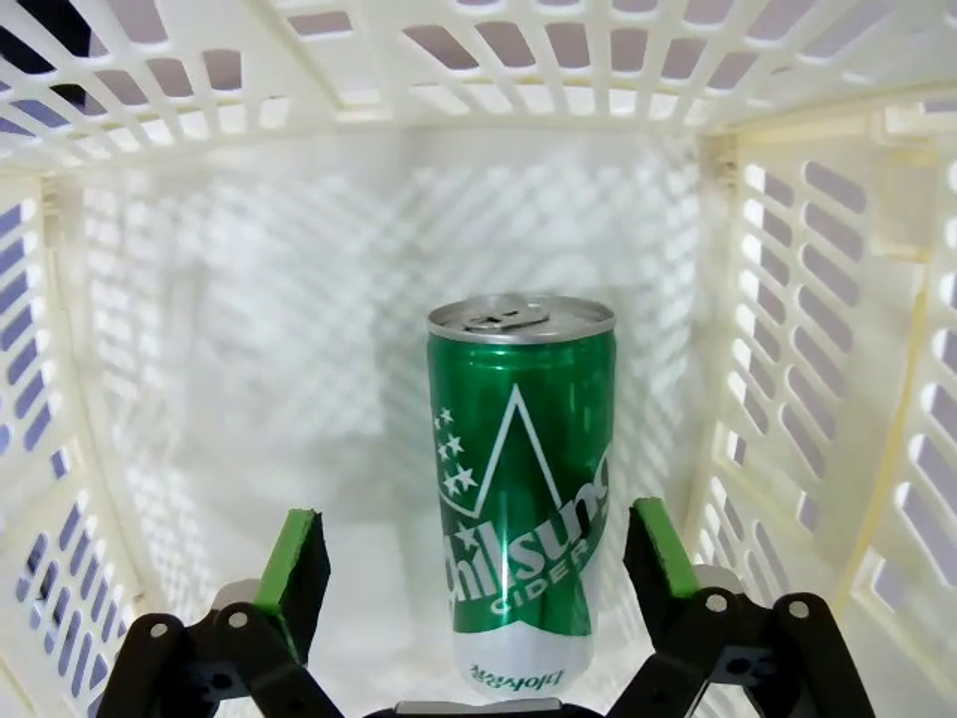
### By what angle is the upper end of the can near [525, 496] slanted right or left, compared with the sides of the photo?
0°

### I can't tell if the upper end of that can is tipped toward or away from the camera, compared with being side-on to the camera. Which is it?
toward the camera

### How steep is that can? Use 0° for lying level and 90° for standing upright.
4°

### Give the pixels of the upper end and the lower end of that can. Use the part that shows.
[523, 293] and [523, 698]

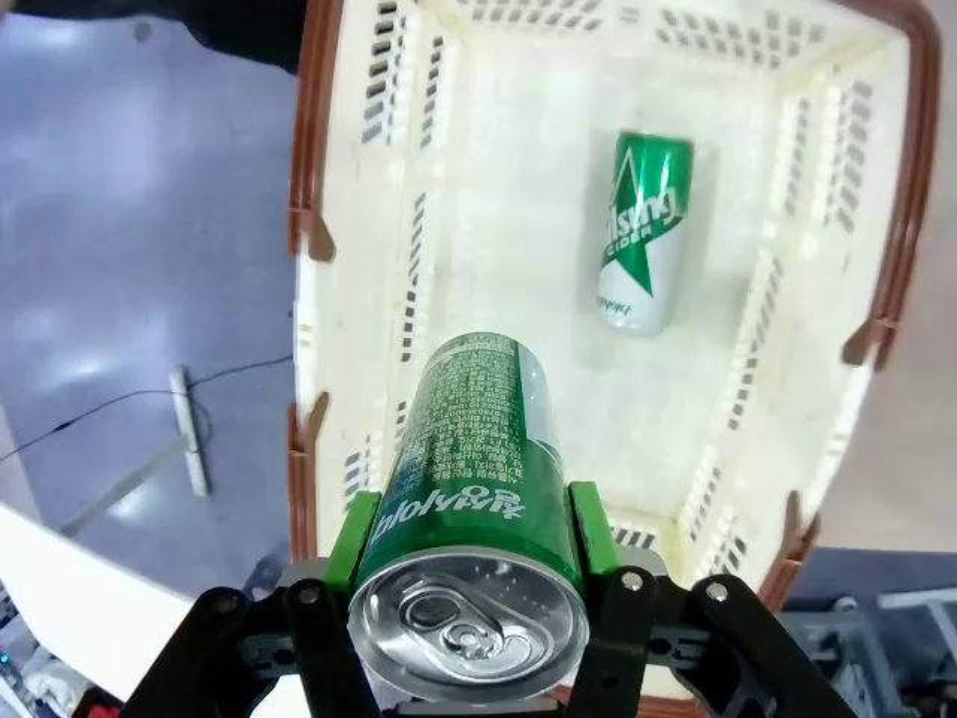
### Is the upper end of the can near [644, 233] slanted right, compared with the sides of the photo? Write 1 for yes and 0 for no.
1

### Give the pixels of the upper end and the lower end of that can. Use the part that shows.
[657, 135] and [627, 330]

